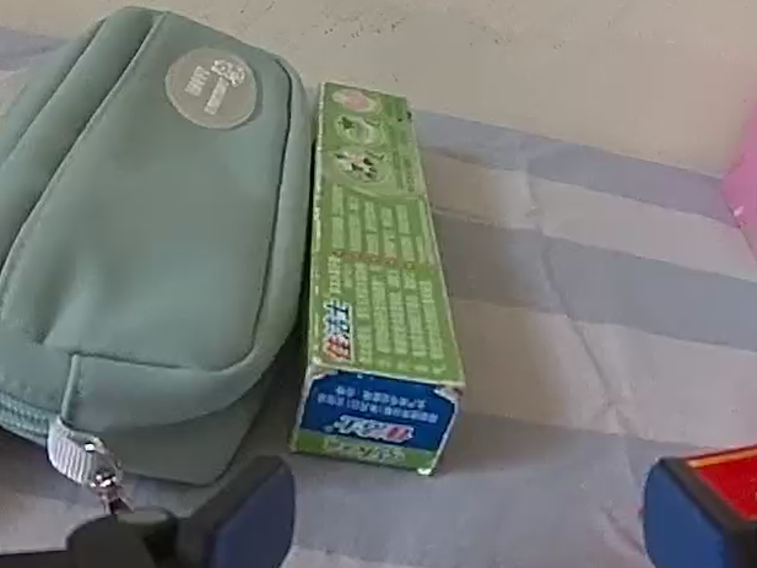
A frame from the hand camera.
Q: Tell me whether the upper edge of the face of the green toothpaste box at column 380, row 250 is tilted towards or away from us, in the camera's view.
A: away
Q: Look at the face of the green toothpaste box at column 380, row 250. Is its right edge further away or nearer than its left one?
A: further away
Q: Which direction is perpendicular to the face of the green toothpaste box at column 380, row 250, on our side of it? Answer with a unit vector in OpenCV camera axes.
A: x=0.23, y=-0.82, z=-0.52
